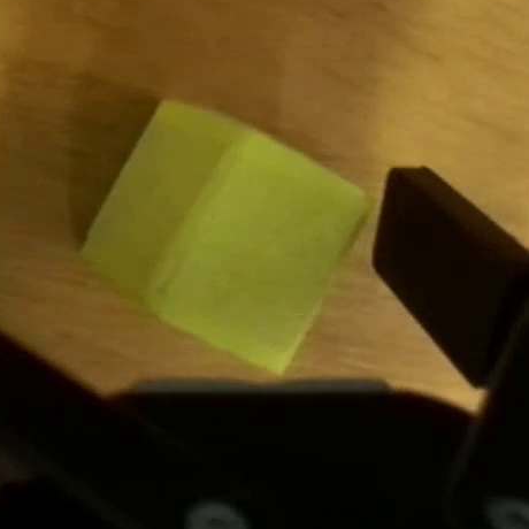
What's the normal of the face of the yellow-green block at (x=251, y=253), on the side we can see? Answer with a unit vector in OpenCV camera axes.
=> [0.46, 0.26, -0.85]
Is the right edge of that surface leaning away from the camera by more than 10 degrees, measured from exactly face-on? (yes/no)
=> Yes.
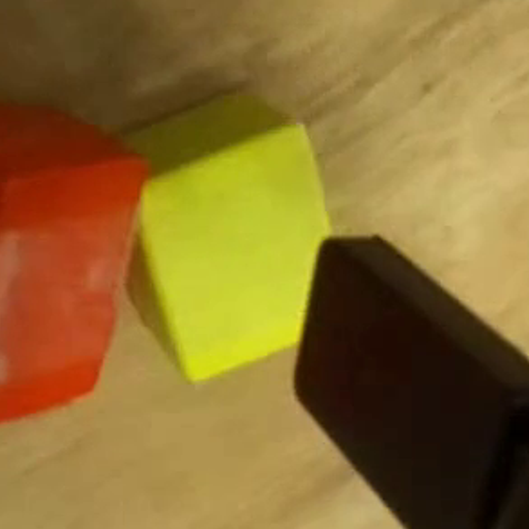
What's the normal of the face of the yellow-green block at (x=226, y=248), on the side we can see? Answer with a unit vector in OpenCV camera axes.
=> [0.40, 0.38, -0.83]
